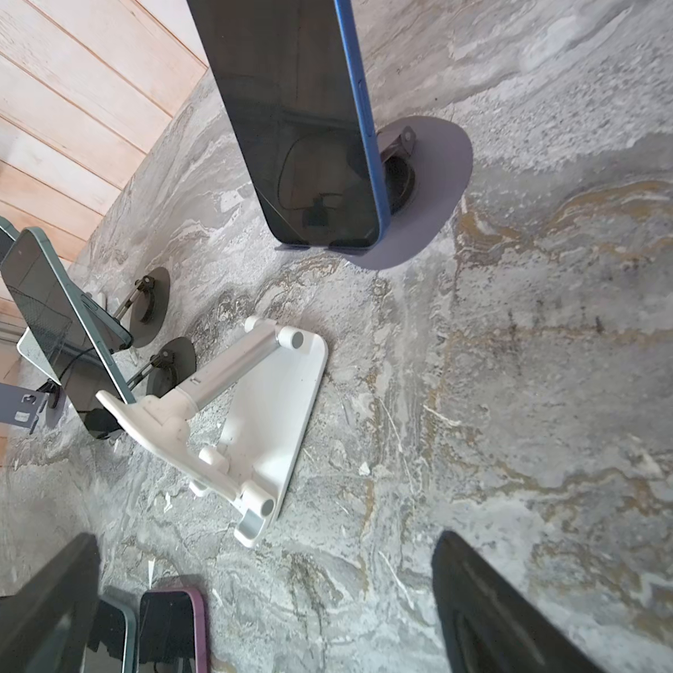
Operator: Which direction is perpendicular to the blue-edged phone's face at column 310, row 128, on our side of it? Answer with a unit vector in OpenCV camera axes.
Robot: (-0.58, 0.59, -0.56)
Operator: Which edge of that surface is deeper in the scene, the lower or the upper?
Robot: Lower.
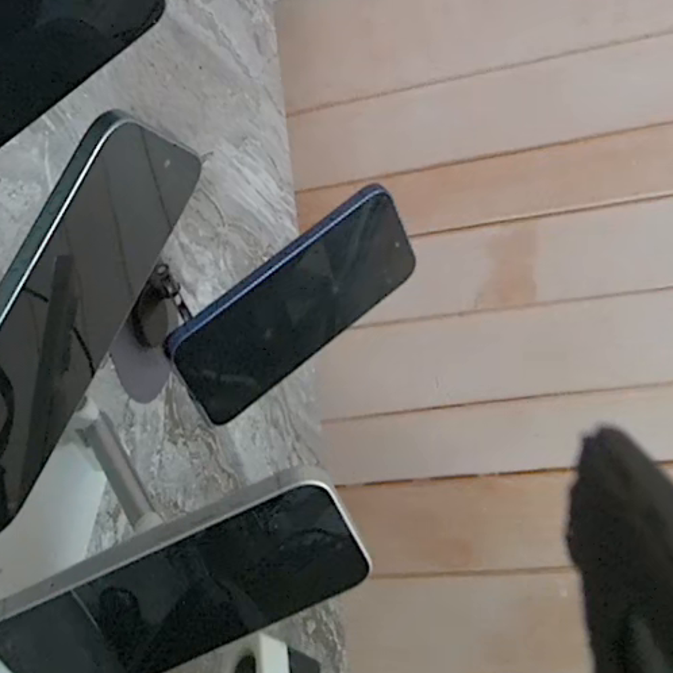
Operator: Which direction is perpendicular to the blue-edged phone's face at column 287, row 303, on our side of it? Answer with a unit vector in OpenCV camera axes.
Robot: (0.51, 0.58, -0.64)
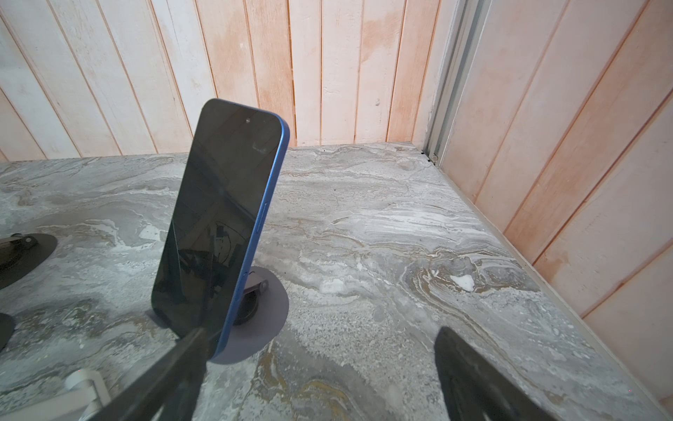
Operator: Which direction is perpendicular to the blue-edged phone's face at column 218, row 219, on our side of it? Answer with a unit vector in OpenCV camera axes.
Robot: (-0.34, -0.04, -0.94)
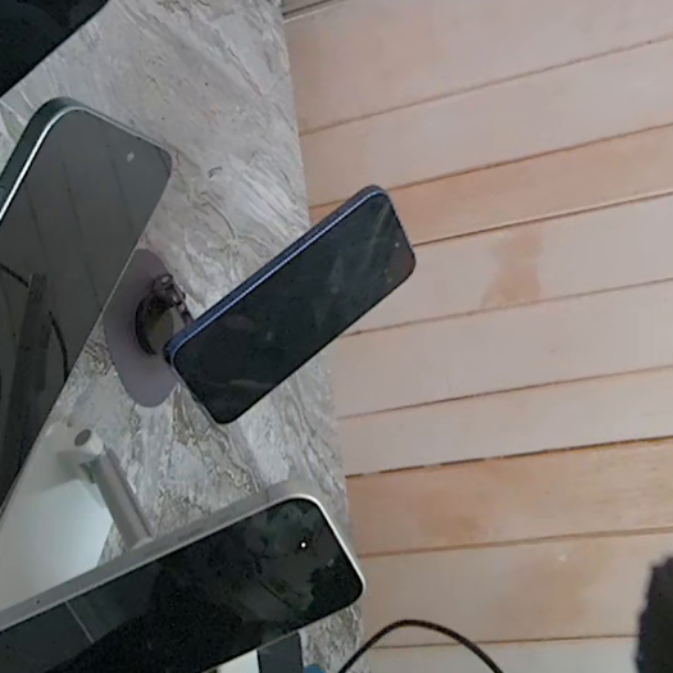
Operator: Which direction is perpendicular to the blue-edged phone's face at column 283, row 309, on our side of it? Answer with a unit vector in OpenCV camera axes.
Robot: (0.49, 0.56, -0.67)
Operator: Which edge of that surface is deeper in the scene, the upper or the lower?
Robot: Lower.
